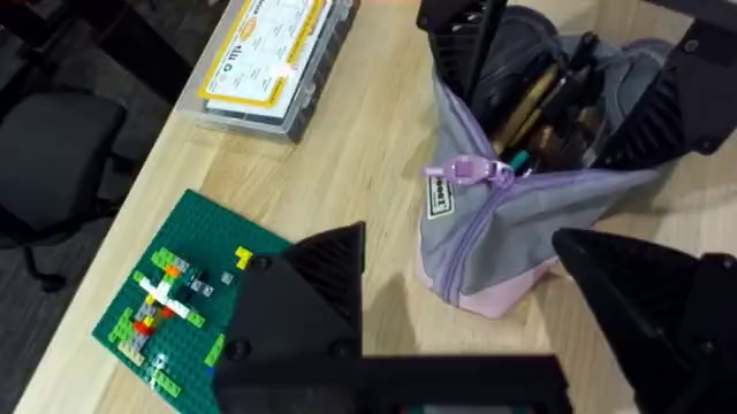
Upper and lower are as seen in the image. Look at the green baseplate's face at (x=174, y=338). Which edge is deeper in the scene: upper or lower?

upper

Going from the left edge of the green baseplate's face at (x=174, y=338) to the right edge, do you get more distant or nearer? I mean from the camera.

nearer

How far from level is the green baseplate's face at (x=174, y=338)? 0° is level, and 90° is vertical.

1 degree

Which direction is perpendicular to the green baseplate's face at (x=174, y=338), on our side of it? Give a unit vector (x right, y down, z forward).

(-0.29, -0.39, -0.87)

